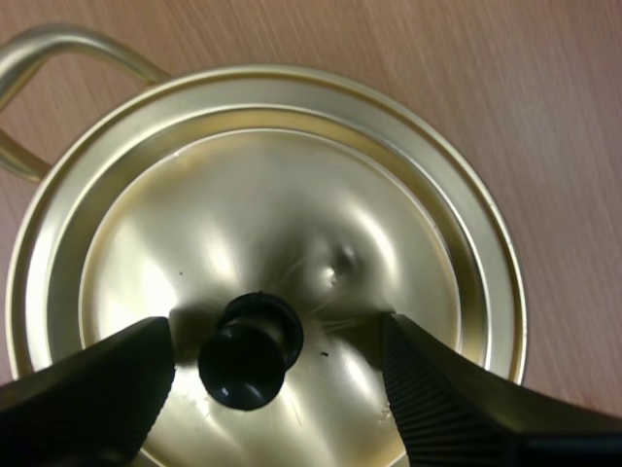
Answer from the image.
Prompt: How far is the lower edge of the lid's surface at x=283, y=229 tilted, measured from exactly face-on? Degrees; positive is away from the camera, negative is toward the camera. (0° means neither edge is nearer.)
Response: 7

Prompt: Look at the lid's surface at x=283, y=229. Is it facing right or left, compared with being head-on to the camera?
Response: left

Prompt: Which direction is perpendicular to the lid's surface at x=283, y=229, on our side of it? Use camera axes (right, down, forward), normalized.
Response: x=-0.09, y=0.13, z=-0.99

